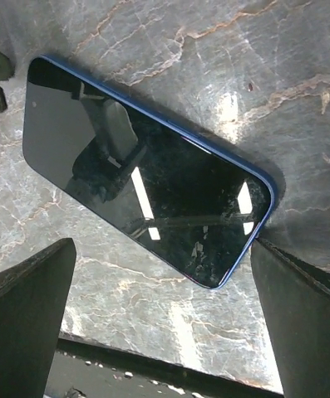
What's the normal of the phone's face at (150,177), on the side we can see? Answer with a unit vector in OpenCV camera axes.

(-0.51, 0.33, -0.79)

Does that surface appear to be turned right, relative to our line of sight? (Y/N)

N

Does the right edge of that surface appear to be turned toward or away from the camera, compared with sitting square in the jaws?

toward

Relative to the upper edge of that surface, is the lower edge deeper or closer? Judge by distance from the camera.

deeper

